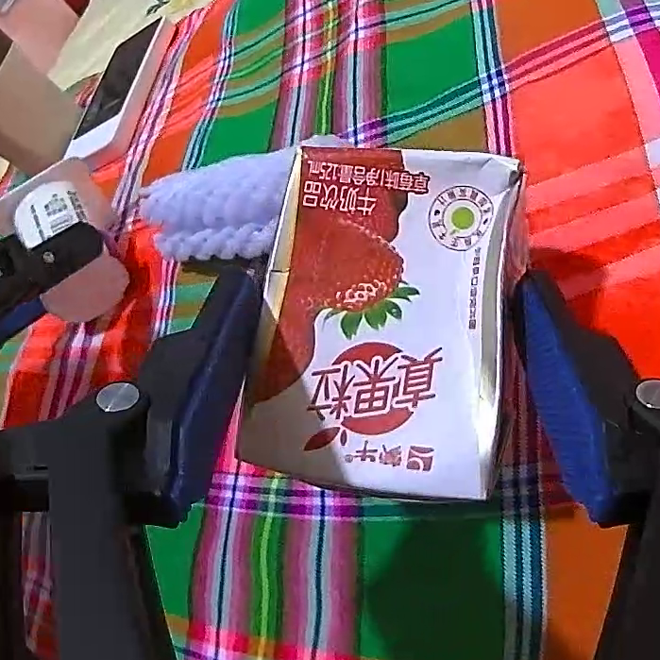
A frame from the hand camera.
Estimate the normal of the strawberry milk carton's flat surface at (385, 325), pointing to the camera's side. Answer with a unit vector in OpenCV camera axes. (-0.25, -0.20, -0.95)
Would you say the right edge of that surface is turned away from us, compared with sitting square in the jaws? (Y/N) N
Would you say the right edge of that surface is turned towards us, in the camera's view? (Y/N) Y
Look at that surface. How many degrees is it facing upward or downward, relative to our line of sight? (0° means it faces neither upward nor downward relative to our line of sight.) up by 12°
